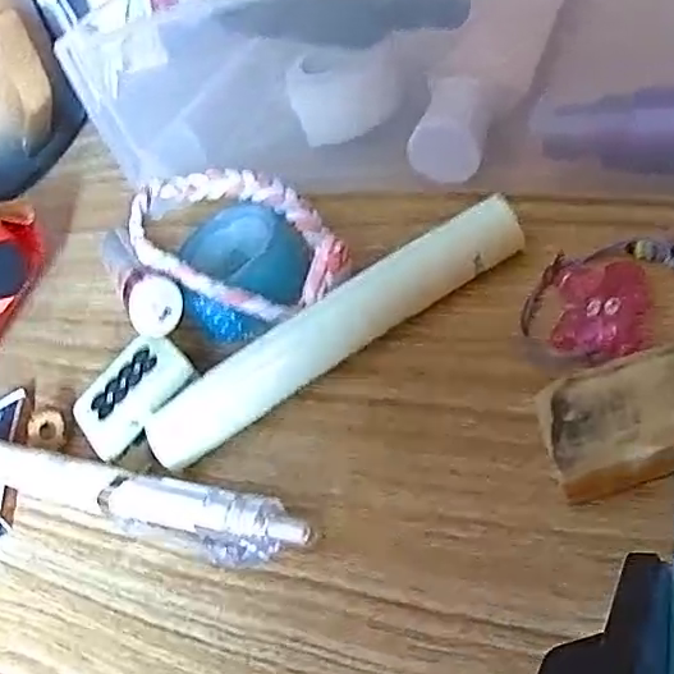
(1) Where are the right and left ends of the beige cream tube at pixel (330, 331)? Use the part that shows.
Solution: (515, 215) and (156, 458)
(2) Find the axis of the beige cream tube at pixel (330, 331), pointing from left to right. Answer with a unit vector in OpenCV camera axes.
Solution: (0.84, -0.54, -0.01)
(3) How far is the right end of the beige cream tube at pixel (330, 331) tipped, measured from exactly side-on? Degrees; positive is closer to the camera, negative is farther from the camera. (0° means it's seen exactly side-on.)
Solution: 1
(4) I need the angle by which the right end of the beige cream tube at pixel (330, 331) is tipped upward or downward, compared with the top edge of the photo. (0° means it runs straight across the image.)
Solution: 34 deg upward
